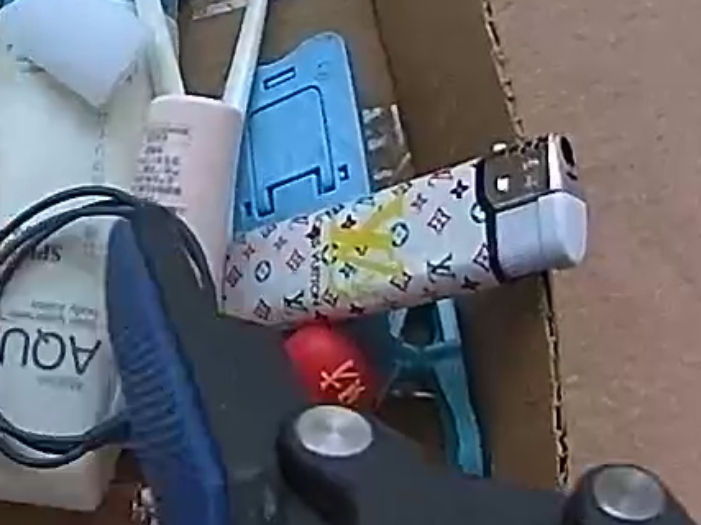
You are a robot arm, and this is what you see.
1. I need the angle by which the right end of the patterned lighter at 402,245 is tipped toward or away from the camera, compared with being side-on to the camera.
toward the camera by 36°
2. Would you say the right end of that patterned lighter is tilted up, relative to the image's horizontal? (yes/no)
yes
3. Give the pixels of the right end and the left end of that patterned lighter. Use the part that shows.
582,187 and 219,295
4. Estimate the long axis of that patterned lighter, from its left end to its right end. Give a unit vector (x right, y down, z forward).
(0.76, -0.19, -0.62)
